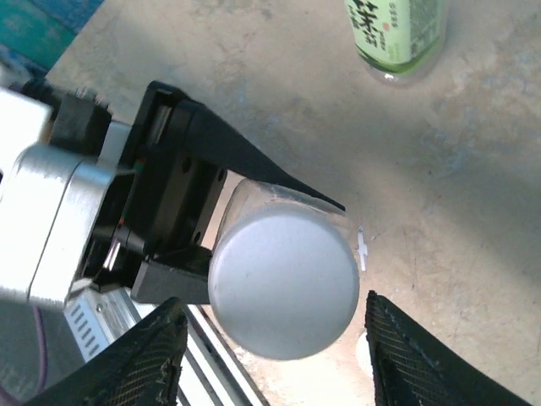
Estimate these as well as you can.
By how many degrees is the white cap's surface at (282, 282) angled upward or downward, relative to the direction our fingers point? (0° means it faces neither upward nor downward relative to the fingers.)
24 degrees up
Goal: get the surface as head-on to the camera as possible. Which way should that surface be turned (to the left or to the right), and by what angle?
turn it 3 degrees left
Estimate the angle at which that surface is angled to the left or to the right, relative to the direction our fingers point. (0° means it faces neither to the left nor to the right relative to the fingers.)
2 degrees right
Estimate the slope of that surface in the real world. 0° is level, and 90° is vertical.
28 degrees
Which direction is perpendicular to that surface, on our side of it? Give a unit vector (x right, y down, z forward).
[0.01, 0.06, -1.00]
